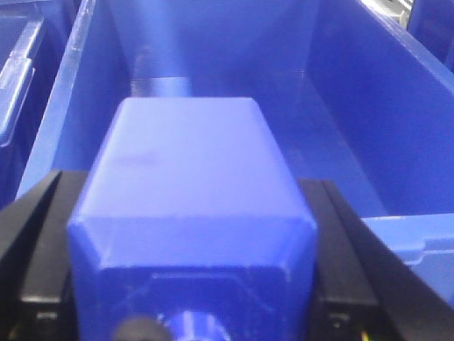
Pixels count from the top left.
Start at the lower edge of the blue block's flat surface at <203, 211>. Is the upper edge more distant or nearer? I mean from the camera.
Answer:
More distant.
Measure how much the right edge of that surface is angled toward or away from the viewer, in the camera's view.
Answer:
1° toward the viewer.
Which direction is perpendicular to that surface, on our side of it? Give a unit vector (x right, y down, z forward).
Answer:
x=0.01, y=-0.86, z=-0.51
